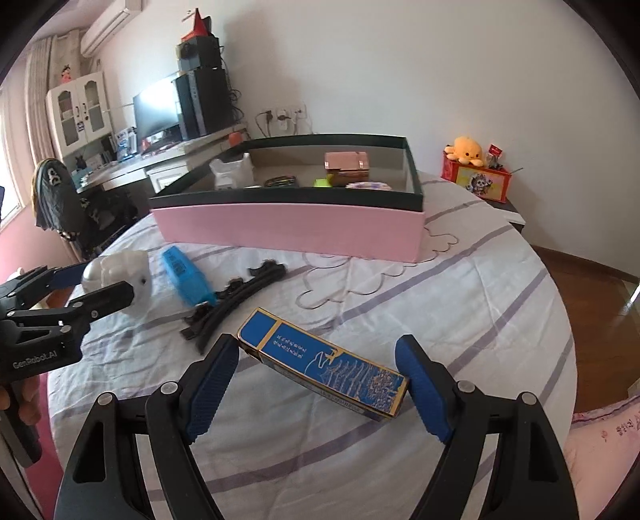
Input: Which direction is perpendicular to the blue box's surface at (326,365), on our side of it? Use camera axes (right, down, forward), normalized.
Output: x=0.01, y=-0.69, z=-0.72
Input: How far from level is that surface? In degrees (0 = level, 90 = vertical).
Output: 9°
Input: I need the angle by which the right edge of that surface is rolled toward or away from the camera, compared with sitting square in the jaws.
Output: toward the camera by 1°
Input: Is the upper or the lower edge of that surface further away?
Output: the upper edge
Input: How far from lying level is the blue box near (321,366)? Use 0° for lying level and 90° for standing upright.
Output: 8°
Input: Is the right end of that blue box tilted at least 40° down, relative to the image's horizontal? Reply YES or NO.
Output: NO
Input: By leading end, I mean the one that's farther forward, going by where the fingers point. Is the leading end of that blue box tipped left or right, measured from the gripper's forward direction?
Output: left
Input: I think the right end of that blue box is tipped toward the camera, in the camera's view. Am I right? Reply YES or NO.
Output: YES
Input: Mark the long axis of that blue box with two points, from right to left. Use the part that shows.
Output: (402,403) and (243,322)
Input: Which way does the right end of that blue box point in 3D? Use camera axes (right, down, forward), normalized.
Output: x=0.88, y=0.35, z=-0.33
